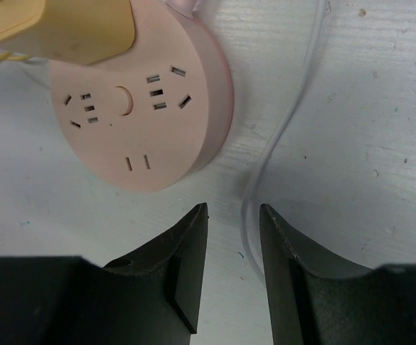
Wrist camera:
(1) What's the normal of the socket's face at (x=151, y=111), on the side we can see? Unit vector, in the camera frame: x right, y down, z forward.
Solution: (-0.43, 0.30, -0.85)
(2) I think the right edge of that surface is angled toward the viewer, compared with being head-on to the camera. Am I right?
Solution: yes
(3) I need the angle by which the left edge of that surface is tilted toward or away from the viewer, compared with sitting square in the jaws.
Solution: away by 20°
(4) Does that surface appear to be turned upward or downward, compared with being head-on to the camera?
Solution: down
